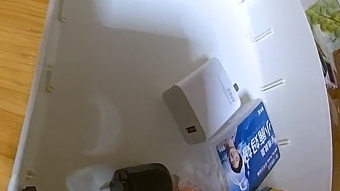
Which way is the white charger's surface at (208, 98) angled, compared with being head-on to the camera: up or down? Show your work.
Normal (right, down, forward): (0.52, -0.31, -0.80)
Result: up
